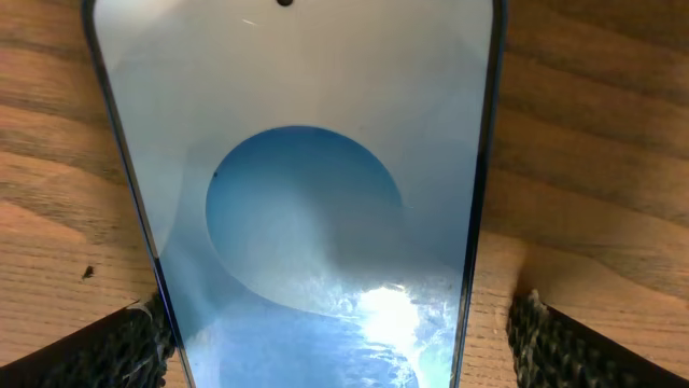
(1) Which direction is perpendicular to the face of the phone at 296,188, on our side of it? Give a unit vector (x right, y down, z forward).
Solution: x=-0.01, y=0.40, z=-0.92
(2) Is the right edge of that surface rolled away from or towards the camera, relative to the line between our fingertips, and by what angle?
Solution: 0 degrees
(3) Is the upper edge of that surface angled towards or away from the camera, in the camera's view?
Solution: towards
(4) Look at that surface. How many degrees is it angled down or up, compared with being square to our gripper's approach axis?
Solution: 3 degrees up
